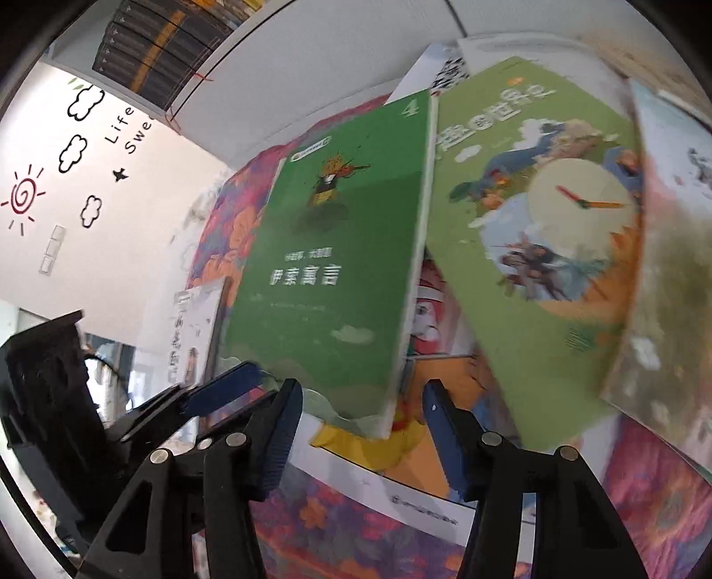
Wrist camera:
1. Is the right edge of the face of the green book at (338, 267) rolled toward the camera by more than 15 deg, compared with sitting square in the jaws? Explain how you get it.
Normal (right, down, forward): x=-0.58, y=-0.31, z=-0.75
Line between the fingertips: x=1.00, y=0.00, z=-0.01
Result: Yes.
